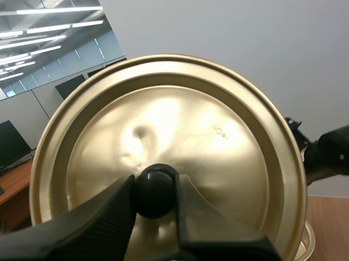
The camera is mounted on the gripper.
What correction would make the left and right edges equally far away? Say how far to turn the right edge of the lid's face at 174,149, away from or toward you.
turn it 6° away from me

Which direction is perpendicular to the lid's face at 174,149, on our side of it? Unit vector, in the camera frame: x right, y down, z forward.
x=-0.11, y=-0.17, z=-0.98

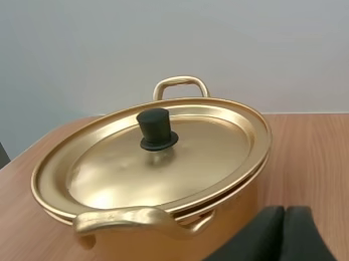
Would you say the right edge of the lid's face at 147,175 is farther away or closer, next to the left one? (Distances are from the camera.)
closer

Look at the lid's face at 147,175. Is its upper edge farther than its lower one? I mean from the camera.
yes

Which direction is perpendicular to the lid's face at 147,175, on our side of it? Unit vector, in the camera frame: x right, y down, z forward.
x=-0.22, y=-0.88, z=-0.43

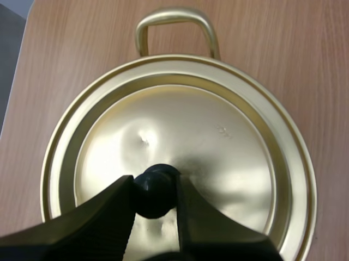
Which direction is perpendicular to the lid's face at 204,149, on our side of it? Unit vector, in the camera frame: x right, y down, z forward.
x=-0.20, y=-0.13, z=-0.97

